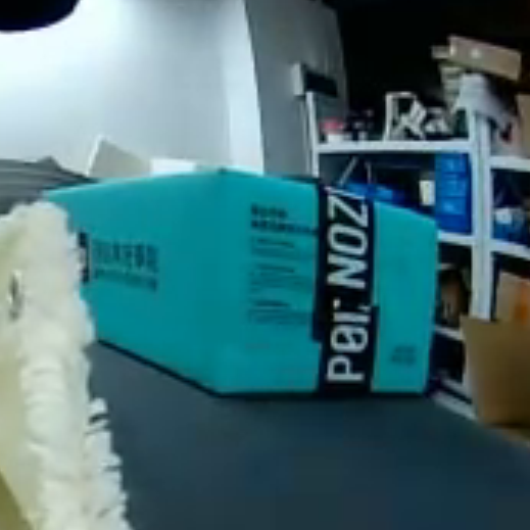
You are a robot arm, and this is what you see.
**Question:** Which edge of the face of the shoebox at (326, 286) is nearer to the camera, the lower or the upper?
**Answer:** upper

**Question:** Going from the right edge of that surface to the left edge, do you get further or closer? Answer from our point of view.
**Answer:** closer

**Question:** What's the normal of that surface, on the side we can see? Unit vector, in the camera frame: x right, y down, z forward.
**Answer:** (0.60, 0.09, -0.79)

